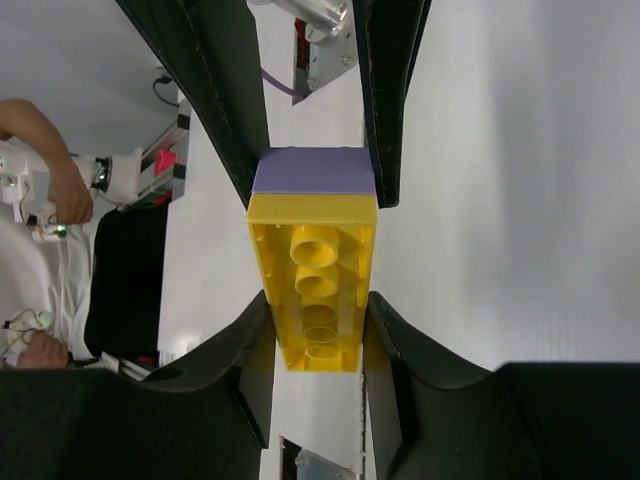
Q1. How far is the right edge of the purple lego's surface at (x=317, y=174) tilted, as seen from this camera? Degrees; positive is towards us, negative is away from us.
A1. 4

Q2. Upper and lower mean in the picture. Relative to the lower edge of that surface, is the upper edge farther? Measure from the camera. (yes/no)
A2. Yes.

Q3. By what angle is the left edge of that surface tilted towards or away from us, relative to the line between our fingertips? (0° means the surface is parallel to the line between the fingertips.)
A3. 1° away.

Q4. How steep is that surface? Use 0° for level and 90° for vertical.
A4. 56°.

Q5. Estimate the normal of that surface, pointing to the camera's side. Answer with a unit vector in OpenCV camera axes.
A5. [-0.04, -0.70, -0.72]

